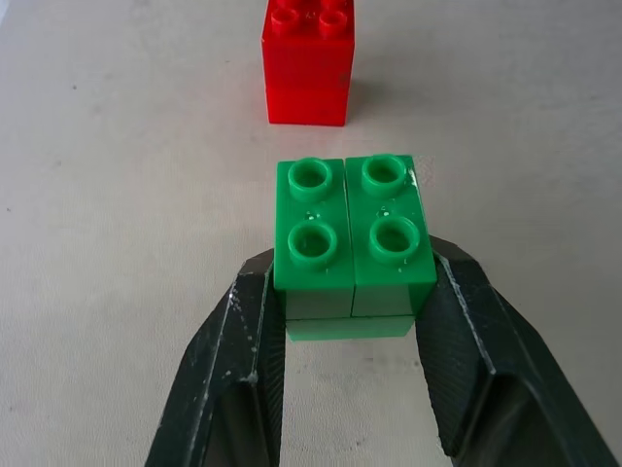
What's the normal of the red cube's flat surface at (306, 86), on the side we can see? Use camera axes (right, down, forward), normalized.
[-0.08, 0.75, -0.66]
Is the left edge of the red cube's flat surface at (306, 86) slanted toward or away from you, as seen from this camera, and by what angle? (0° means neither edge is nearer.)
5° away
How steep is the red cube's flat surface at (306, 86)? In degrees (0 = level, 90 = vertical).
77°
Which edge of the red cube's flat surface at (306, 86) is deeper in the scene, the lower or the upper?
lower
